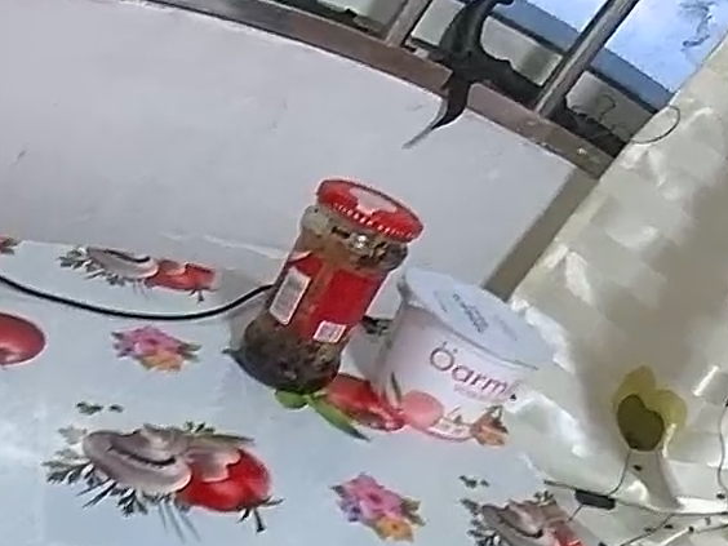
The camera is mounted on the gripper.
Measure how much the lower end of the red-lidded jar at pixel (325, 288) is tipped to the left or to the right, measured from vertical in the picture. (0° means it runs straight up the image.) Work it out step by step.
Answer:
Ends: lower (272, 387); upper (382, 192)
Result: Left by 29°
